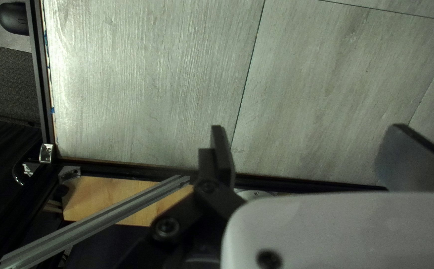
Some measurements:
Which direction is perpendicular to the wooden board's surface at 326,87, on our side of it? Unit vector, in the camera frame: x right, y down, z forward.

x=0.11, y=0.46, z=-0.88

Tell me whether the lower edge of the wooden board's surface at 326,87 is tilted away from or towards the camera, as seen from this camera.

away from the camera

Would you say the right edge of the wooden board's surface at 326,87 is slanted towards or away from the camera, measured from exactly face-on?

away from the camera

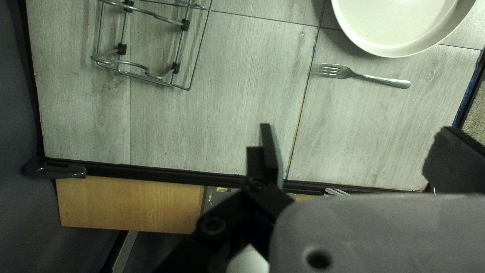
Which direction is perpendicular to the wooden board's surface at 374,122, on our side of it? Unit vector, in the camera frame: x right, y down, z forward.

x=0.06, y=0.36, z=-0.93

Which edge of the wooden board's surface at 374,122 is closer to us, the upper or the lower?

the upper edge

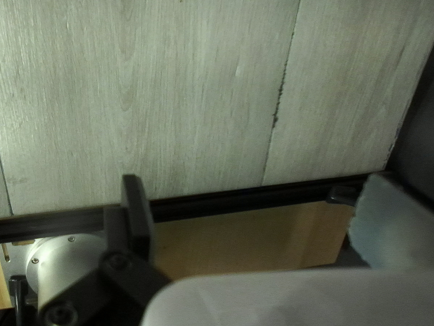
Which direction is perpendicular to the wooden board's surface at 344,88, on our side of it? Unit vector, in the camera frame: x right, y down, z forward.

x=0.38, y=0.49, z=-0.79

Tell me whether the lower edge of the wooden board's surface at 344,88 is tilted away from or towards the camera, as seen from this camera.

away from the camera

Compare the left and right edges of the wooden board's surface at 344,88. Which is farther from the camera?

the right edge

